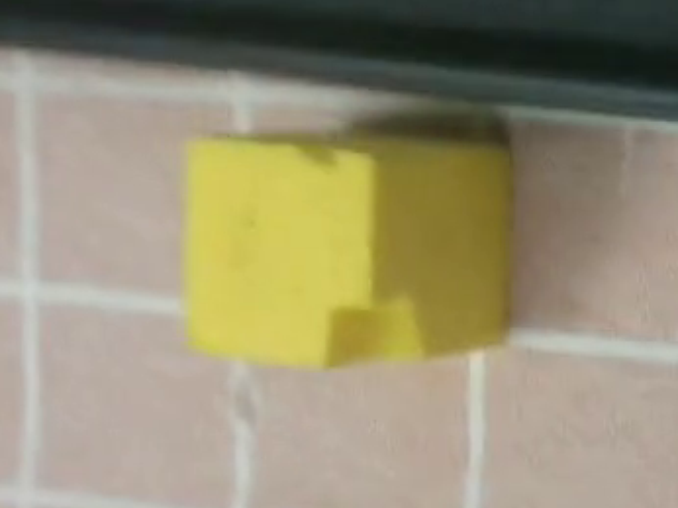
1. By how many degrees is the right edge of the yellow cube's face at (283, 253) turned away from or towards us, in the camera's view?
38 degrees towards
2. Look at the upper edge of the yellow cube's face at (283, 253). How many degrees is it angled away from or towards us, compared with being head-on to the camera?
2 degrees away
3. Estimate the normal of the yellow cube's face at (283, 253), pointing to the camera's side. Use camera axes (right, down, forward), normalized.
x=-0.60, y=-0.03, z=-0.80
